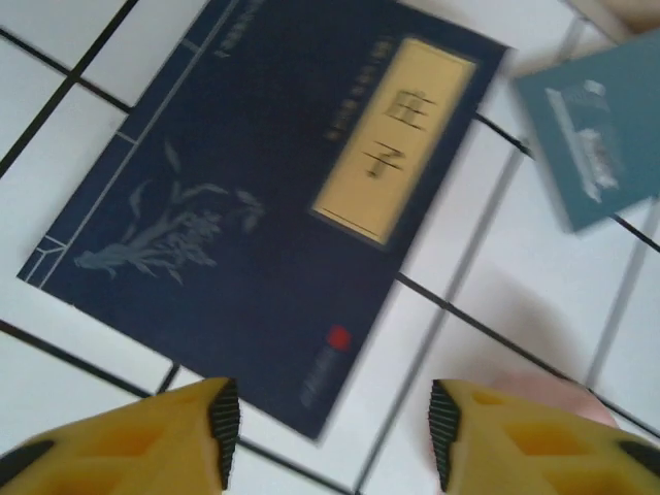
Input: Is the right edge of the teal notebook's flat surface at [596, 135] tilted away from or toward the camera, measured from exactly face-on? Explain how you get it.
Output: Normal (right, down, forward): x=0.24, y=-0.06, z=-0.97
Result: away
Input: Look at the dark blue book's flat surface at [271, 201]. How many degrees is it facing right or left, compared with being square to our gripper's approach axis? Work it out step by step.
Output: Normal (right, down, forward): x=0.05, y=-0.19, z=-0.98
Fingers: x=0.00, y=-0.44, z=0.90
Result: right by 4°
